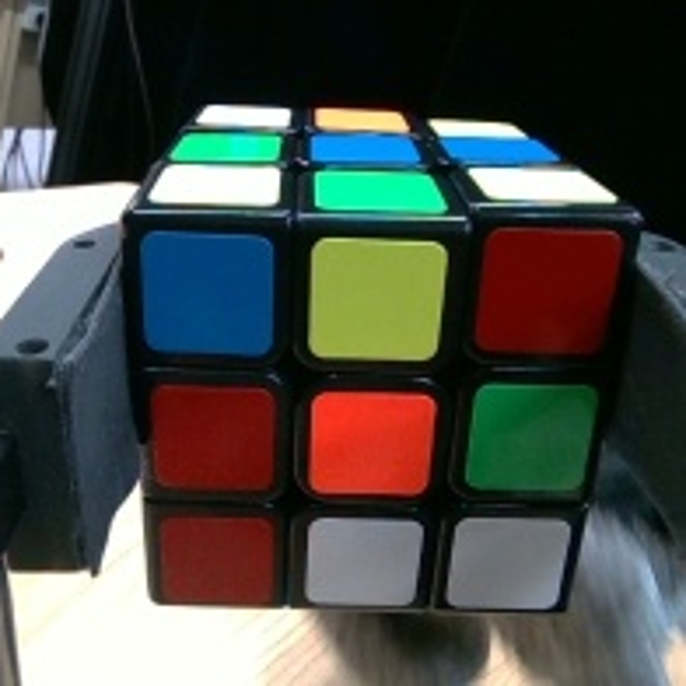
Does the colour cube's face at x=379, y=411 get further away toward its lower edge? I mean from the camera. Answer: yes
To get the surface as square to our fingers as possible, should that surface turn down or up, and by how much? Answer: turn it 1 degree up
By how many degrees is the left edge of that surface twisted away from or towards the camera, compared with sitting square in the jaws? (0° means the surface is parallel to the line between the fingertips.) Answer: 1 degree away
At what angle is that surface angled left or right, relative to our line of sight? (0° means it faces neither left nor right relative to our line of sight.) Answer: 6 degrees right
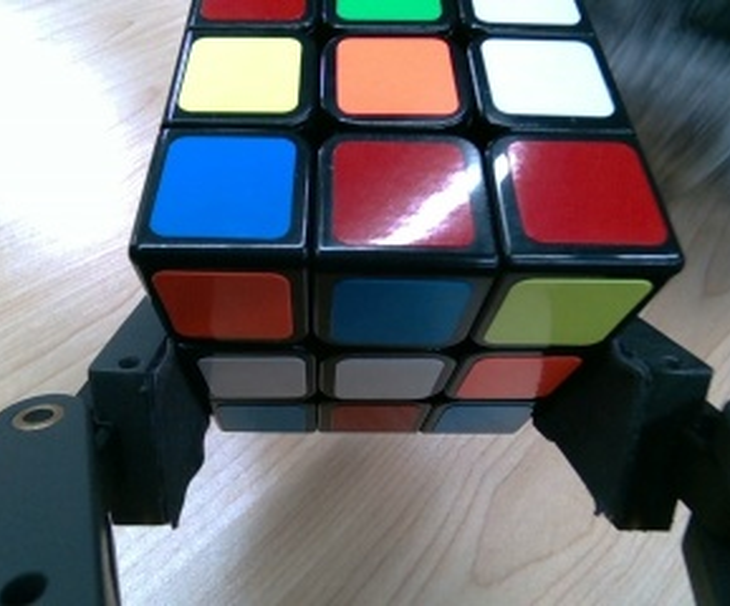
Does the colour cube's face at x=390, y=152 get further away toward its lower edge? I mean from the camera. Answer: no
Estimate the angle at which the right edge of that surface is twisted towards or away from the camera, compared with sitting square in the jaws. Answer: 0 degrees
